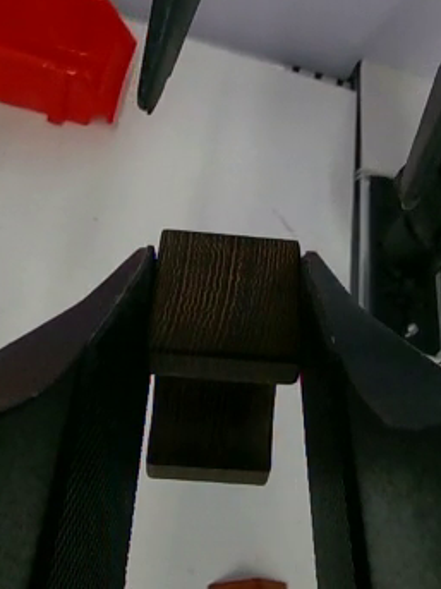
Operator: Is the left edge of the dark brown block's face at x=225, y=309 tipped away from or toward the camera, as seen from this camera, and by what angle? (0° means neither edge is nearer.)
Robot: 3° toward
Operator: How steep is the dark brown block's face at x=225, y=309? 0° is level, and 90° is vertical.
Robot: 14°
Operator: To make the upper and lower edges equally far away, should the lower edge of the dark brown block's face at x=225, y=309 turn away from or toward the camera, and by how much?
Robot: turn it 32° away from the camera
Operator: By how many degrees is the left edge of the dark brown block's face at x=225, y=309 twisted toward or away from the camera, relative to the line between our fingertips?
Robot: 4° toward
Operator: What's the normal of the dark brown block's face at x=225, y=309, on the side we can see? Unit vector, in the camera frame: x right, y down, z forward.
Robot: (0.04, -0.55, -0.84)
